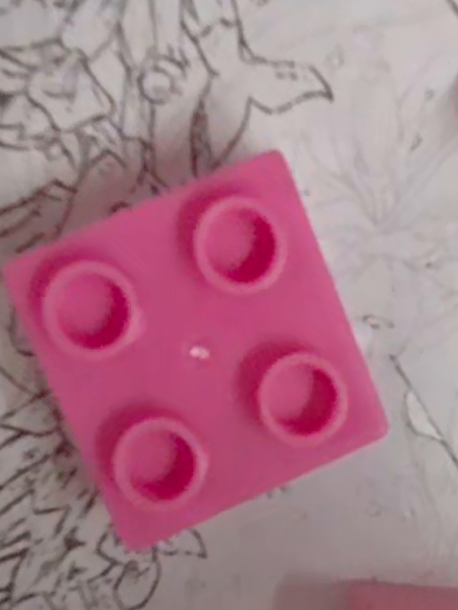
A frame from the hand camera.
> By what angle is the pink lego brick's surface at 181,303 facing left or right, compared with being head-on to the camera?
left by 3 degrees
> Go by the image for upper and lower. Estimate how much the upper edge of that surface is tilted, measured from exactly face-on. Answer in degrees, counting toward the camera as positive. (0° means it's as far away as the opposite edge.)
1
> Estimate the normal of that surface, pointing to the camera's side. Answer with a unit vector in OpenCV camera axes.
x=0.00, y=0.01, z=-1.00
